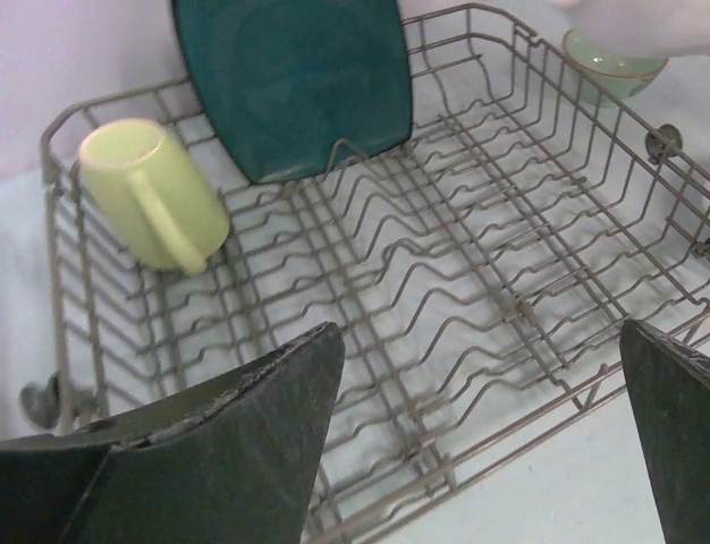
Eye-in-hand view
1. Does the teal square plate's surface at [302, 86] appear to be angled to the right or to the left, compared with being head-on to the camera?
Right.
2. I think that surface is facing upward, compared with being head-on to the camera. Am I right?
No.
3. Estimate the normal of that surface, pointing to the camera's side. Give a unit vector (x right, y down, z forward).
[0.32, 0.65, -0.69]
